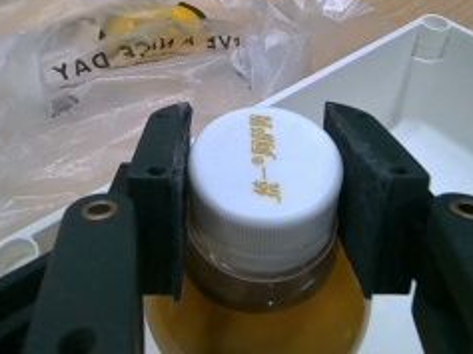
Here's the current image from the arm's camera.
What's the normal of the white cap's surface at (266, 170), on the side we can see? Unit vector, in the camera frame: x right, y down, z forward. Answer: x=0.03, y=-0.68, z=-0.73
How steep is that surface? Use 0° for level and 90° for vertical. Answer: 5°.
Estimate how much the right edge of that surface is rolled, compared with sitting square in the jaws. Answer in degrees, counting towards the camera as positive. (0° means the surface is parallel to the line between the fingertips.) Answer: 1
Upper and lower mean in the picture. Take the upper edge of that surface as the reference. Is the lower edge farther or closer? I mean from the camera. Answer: Closer.
